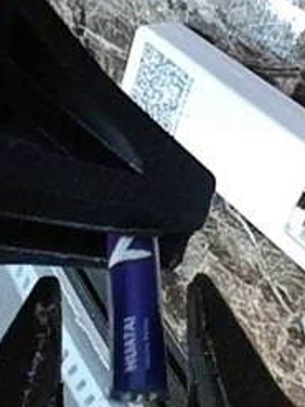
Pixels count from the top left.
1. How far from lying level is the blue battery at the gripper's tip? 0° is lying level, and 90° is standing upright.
29°
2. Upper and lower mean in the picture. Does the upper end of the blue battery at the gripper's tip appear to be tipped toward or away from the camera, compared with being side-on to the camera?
away
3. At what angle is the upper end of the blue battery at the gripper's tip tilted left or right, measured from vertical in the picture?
left by 3°
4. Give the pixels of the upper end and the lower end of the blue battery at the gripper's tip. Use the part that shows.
(132, 235) and (141, 402)
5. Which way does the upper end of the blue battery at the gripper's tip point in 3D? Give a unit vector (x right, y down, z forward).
[-0.07, -0.81, 0.58]
